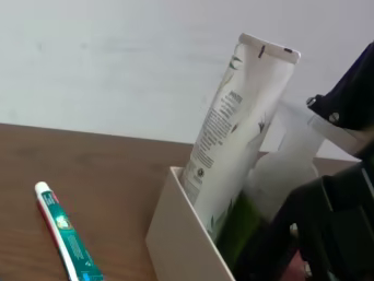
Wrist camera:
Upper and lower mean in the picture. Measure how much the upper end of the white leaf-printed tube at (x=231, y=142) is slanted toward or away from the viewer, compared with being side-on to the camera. 14° toward
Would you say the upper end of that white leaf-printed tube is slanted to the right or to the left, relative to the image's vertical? Right
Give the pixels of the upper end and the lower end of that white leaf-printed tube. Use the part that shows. (x=273, y=38) and (x=194, y=232)
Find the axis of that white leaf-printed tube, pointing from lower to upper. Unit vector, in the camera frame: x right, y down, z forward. (0.28, -0.93, -0.25)
